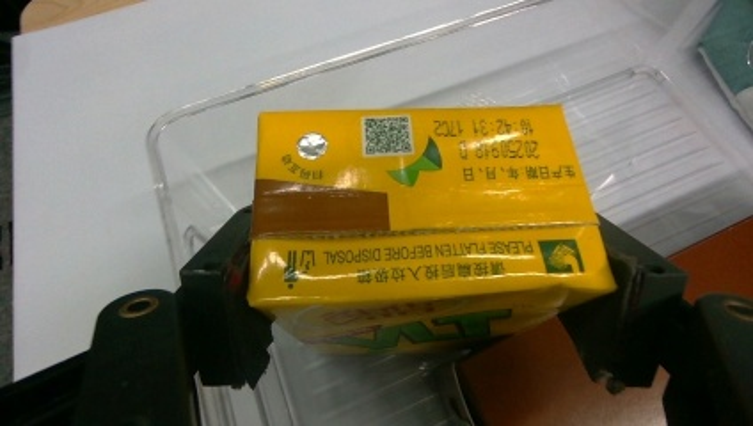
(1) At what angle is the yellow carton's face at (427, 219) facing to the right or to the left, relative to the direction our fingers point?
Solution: 1° to the right
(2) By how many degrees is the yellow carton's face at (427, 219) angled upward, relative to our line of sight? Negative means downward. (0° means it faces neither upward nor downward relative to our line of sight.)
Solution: 21
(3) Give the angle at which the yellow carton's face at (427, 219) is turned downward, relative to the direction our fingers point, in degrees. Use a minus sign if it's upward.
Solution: -39
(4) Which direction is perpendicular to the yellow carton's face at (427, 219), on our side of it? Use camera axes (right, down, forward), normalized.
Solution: (0.01, -0.36, -0.93)
